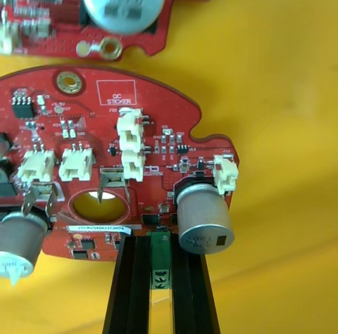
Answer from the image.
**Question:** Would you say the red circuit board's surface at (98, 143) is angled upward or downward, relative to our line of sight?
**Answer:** down

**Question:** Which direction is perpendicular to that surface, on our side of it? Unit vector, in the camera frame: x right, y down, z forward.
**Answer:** [0.08, 0.68, -0.73]

